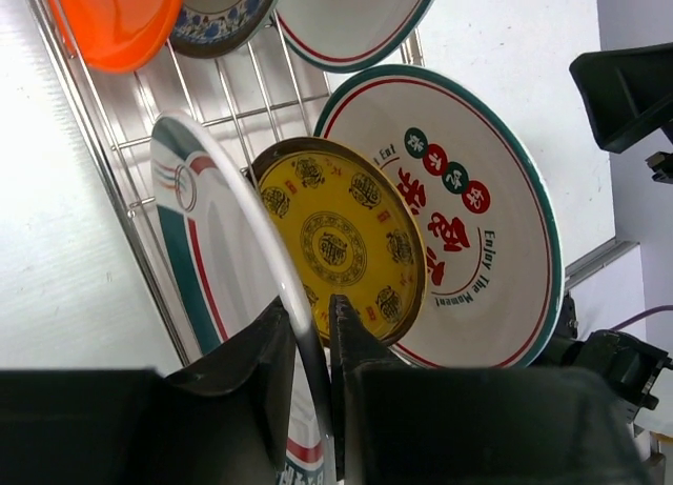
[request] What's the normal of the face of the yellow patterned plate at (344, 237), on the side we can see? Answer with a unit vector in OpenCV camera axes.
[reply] x=-0.58, y=0.37, z=-0.73
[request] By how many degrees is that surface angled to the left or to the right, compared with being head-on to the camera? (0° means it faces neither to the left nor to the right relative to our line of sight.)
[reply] 37° to the left.
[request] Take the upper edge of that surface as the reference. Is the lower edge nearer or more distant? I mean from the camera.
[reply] More distant.
